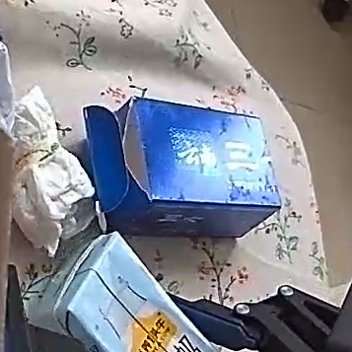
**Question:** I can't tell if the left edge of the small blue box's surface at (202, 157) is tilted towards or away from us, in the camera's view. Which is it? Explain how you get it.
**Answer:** Normal (right, down, forward): x=0.67, y=-0.30, z=-0.68
Result: Towards us.

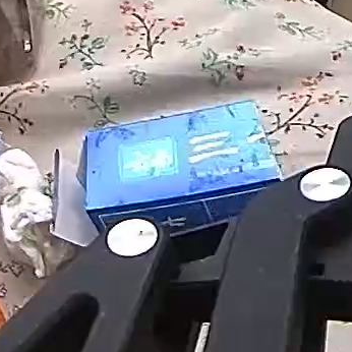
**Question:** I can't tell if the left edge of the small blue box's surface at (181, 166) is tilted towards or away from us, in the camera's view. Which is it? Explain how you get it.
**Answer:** Normal (right, down, forward): x=-0.26, y=-0.53, z=-0.80
Result: Away from us.

